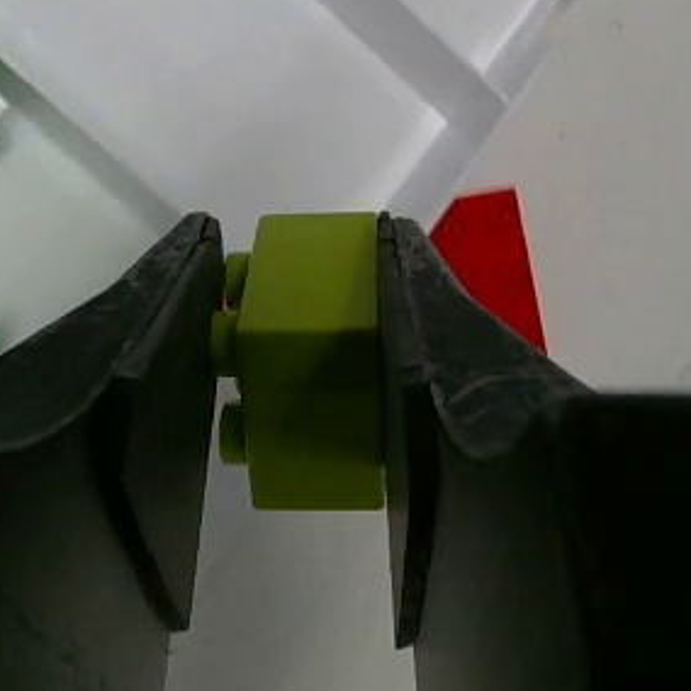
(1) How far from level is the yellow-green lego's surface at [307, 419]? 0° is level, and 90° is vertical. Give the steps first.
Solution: Normal (right, down, forward): (0.01, 0.60, -0.80)
Up: (0.39, 0.05, -0.92)
Result: 40°
